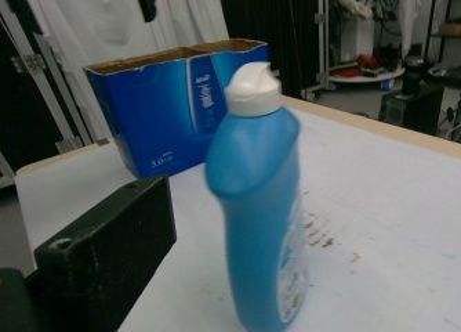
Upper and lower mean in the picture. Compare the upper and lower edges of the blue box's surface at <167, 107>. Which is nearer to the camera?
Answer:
upper
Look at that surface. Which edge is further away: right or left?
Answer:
right
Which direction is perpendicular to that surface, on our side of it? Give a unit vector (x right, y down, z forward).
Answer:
(0.51, 0.36, -0.78)
